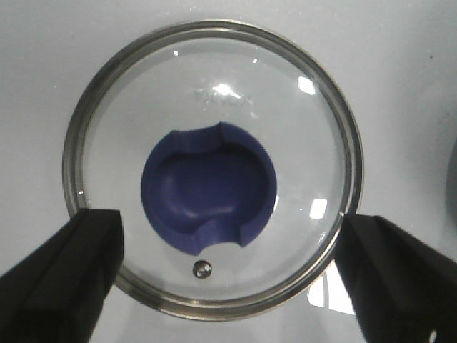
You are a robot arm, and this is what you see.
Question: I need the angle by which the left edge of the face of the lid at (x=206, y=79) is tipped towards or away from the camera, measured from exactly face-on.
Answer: Away from the camera by 4 deg

